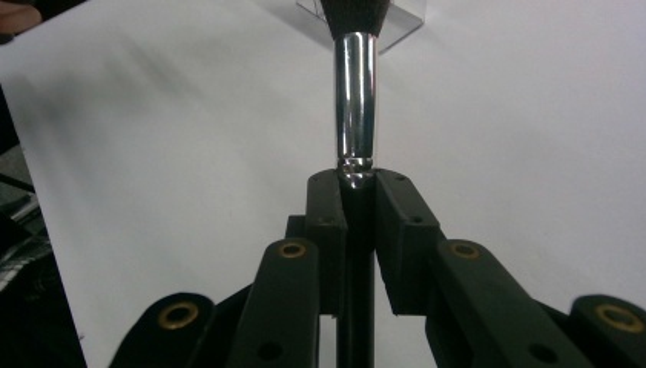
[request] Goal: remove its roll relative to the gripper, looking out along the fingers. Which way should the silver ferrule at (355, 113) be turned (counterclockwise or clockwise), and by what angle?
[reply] Turn it 1° clockwise
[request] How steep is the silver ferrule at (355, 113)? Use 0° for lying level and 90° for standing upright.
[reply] 33°
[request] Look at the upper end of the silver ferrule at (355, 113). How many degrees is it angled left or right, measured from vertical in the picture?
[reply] 0°
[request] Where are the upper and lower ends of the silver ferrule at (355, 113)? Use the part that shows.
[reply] (355, 33) and (355, 187)
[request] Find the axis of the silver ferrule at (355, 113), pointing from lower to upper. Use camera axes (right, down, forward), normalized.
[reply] x=-0.01, y=-1.00, z=-0.06
